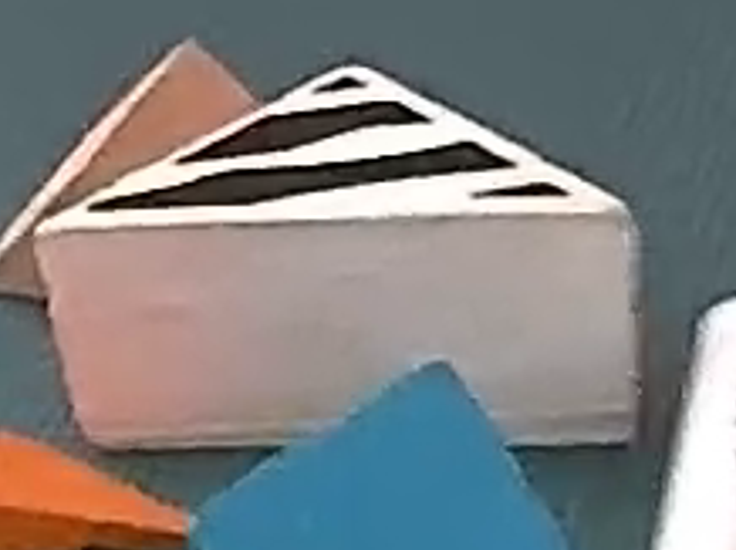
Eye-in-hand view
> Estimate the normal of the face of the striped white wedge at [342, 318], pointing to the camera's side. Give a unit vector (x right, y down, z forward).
(-0.06, 0.54, -0.84)
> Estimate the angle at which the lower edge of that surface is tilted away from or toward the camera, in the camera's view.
away by 34 deg
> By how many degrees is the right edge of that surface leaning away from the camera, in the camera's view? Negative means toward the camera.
-5
